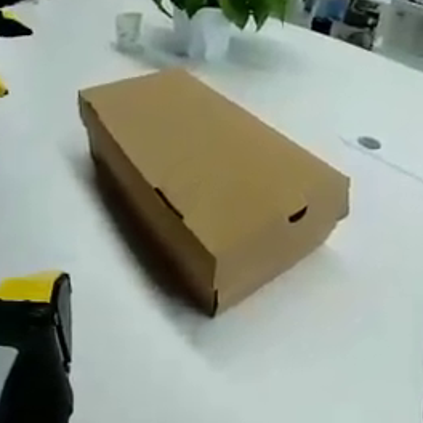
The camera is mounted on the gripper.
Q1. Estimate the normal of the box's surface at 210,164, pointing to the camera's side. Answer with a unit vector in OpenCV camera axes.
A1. [0.05, -0.71, -0.70]

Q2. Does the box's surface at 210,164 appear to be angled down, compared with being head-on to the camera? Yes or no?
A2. No

